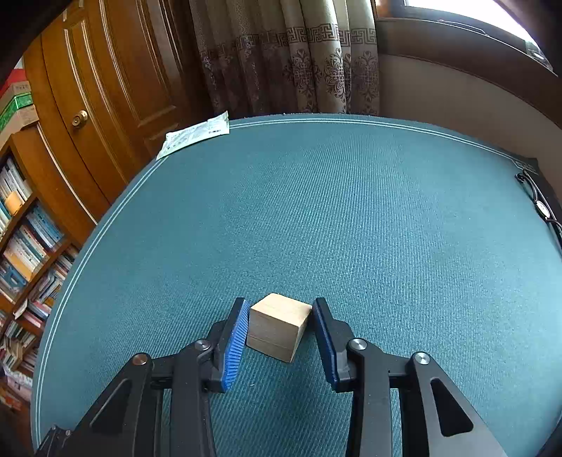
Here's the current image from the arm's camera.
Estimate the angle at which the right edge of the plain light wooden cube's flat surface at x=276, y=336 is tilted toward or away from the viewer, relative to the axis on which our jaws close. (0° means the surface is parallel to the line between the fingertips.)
Toward by 21 degrees.
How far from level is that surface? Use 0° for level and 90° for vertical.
45 degrees.
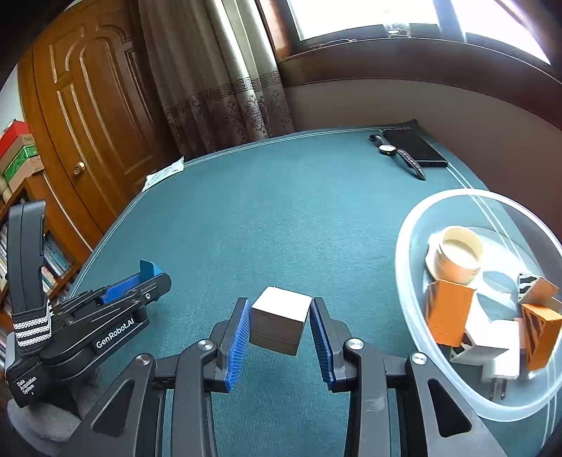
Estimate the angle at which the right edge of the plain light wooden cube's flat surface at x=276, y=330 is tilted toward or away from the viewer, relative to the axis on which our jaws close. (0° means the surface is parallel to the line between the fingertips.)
Toward by 16 degrees.
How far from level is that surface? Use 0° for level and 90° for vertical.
57 degrees.
